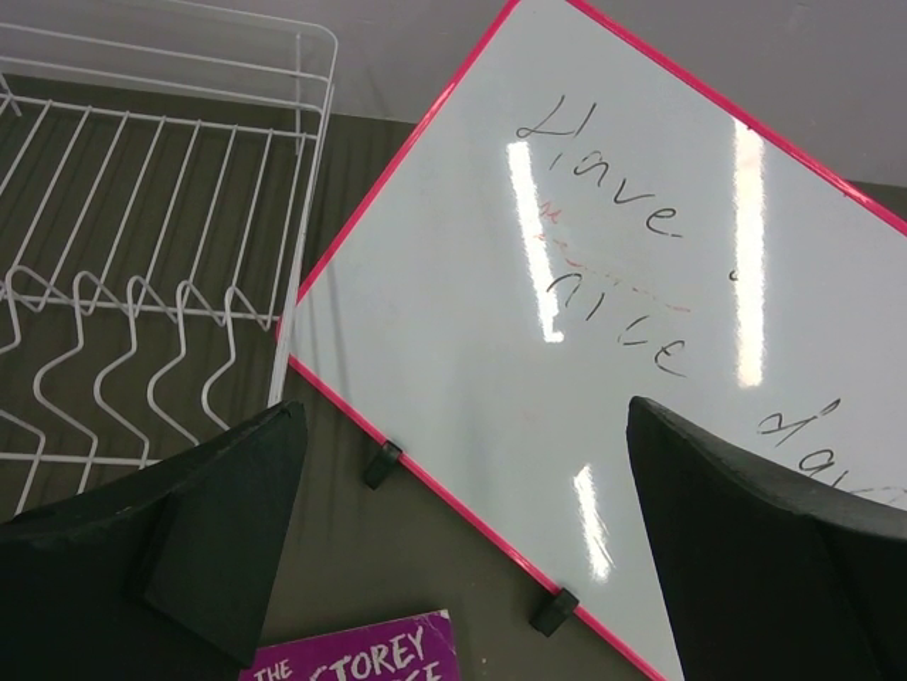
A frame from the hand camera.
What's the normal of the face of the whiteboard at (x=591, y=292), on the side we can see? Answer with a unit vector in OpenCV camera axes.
[-0.21, 0.03, -0.98]
